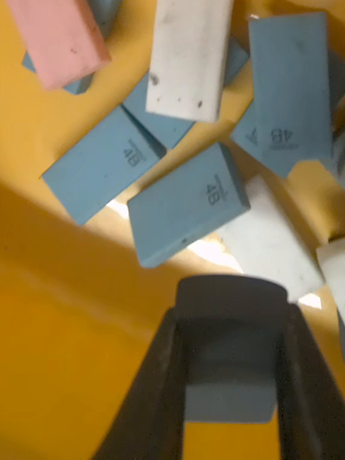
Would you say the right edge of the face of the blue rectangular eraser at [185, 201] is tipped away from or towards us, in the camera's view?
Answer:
towards
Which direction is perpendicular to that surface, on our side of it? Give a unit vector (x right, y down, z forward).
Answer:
(-0.55, 0.04, -0.84)
